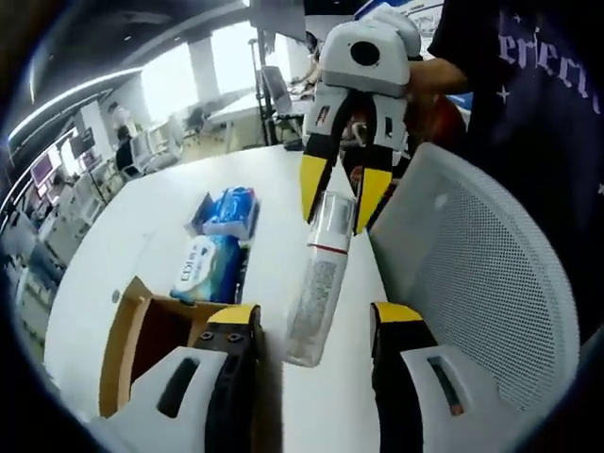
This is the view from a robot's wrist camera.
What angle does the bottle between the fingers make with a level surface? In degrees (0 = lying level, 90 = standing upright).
26°.
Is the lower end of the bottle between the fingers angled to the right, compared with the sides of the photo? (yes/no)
No.
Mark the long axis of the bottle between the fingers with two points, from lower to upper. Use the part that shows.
(299,365) and (339,193)
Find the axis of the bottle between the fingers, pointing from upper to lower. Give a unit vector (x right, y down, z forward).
[-0.24, 0.93, -0.29]
